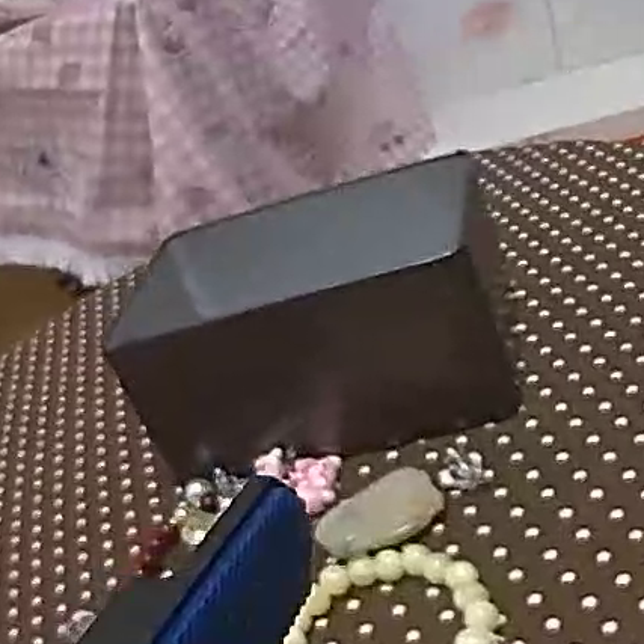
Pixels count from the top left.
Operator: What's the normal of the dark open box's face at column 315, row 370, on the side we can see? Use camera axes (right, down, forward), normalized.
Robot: (-0.16, 0.52, -0.84)
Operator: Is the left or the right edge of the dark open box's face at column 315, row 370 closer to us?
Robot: right
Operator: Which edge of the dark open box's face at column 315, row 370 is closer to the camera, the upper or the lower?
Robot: upper
